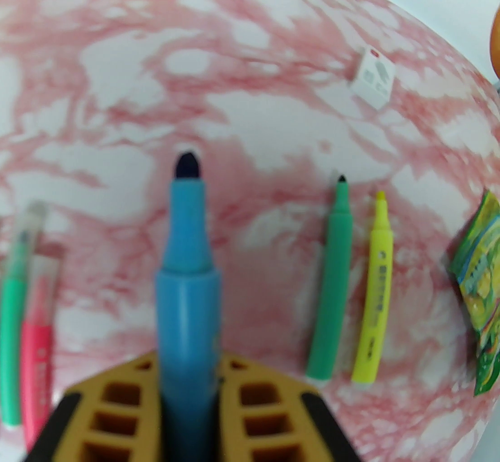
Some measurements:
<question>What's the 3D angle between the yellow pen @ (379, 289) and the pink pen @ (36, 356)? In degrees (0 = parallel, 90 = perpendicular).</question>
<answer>2°.</answer>
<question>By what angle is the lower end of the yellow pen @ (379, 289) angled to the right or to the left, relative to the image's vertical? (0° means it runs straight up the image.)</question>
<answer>To the left by 6°.</answer>
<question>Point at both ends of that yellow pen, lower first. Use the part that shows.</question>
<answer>(362, 384) and (381, 191)</answer>
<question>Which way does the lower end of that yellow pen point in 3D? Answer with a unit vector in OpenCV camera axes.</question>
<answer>[-0.11, 0.97, -0.21]</answer>
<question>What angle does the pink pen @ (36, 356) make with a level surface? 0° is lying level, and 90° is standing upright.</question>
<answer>3°.</answer>
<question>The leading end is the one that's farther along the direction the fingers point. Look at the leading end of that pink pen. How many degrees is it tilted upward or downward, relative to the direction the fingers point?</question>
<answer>Upward by 48°.</answer>
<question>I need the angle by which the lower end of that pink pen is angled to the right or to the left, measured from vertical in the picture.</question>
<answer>To the left by 3°.</answer>
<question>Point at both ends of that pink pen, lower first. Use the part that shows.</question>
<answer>(38, 451) and (46, 256)</answer>
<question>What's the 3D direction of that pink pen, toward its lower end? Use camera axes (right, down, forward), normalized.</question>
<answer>[-0.08, 0.97, -0.23]</answer>
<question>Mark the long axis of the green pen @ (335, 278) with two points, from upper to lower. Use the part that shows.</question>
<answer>(340, 175) and (317, 379)</answer>
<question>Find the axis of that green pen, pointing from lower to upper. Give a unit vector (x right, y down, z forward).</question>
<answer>[0.12, -0.97, 0.19]</answer>
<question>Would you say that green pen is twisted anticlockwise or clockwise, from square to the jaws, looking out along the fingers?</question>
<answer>Clockwise.</answer>
